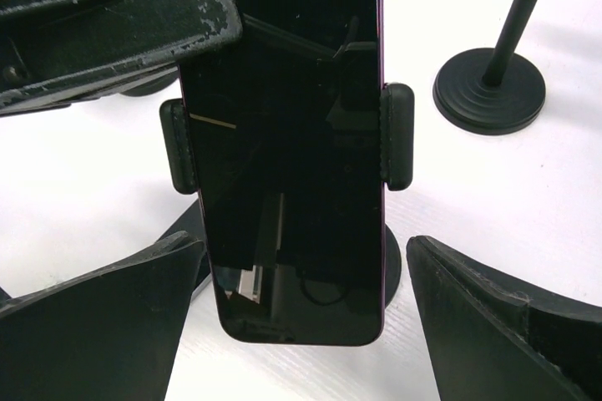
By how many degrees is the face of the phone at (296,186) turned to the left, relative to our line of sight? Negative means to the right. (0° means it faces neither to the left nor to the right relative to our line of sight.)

6

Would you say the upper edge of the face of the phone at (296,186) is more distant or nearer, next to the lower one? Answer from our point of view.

Nearer.

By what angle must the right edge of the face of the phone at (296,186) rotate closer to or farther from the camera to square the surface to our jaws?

Turn it 4° farther from the camera.

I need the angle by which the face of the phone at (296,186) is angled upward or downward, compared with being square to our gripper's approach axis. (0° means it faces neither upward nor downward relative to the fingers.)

34° upward.

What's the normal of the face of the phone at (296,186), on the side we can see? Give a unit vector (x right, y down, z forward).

[-0.10, 0.28, -0.95]

